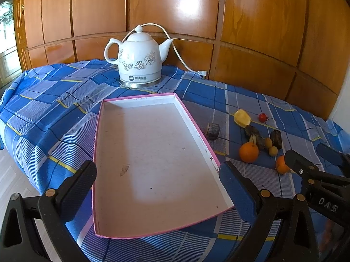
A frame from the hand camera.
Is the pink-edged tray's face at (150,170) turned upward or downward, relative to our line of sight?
Up.
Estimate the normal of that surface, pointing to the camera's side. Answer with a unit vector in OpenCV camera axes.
(0.11, -0.73, -0.68)
